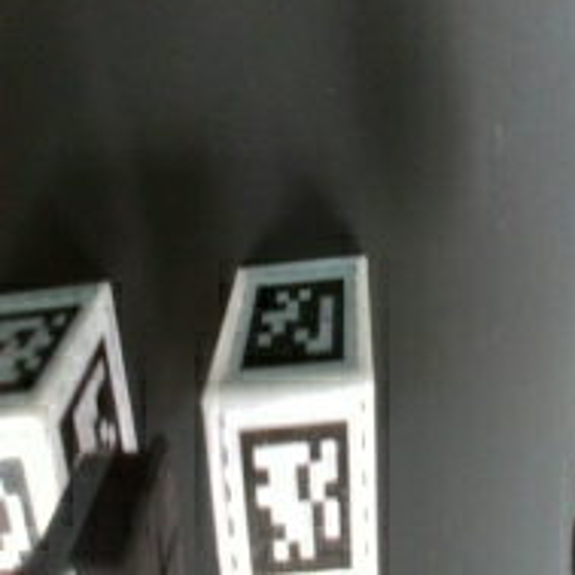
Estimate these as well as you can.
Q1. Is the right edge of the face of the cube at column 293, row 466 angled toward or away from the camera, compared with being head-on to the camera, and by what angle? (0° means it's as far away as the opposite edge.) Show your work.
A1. Normal (right, down, forward): x=-0.10, y=0.44, z=-0.89
Result: 6 deg toward

